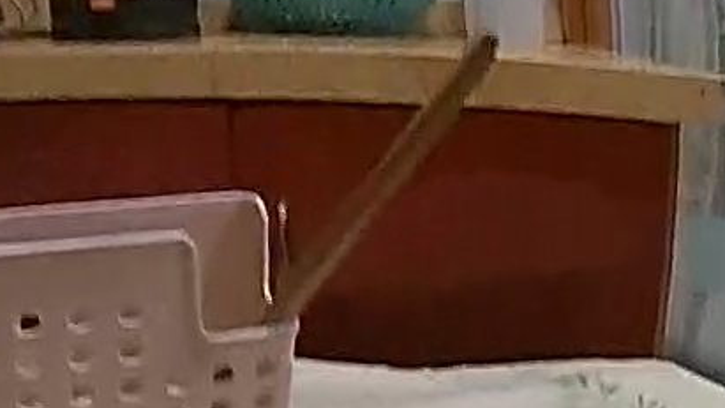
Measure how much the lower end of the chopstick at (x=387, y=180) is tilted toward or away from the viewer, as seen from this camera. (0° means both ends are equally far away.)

Away by 12 degrees

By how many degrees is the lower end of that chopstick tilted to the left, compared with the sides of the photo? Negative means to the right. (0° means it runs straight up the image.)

39

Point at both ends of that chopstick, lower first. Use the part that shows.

(x=272, y=320) and (x=496, y=38)

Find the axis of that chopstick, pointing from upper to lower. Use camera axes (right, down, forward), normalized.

(-0.63, 0.74, 0.23)

